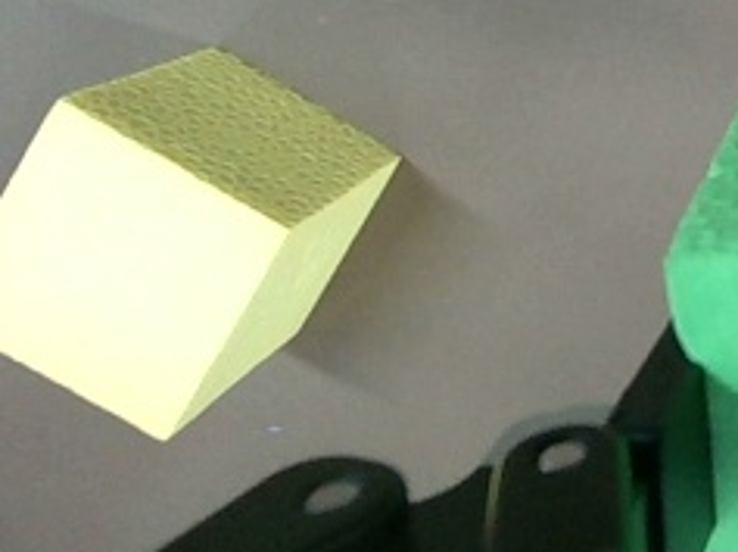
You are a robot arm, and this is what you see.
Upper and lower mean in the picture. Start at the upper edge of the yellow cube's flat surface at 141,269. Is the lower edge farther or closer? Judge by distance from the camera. farther
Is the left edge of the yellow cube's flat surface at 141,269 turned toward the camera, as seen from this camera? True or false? false
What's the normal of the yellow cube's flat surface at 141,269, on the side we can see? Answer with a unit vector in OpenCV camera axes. x=-0.40, y=0.35, z=-0.85
